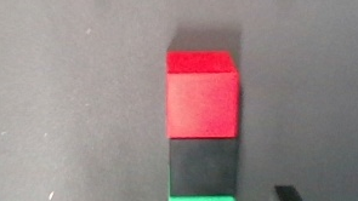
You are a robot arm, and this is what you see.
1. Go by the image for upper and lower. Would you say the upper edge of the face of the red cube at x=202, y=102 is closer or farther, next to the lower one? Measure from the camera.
closer
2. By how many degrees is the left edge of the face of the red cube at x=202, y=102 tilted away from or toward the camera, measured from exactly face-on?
toward the camera by 7°
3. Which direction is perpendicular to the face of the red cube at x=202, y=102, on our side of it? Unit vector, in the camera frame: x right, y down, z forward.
(0.06, 0.37, -0.93)
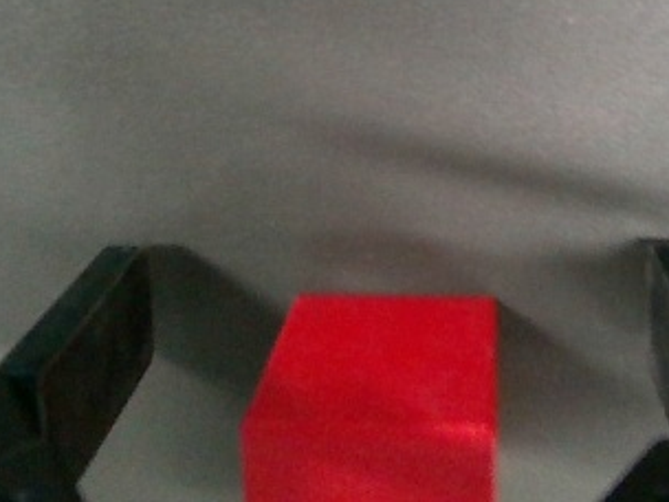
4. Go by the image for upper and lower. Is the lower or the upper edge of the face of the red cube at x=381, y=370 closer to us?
the lower edge
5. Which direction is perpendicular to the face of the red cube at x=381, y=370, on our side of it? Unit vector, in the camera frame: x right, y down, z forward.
(-0.03, -0.87, -0.49)
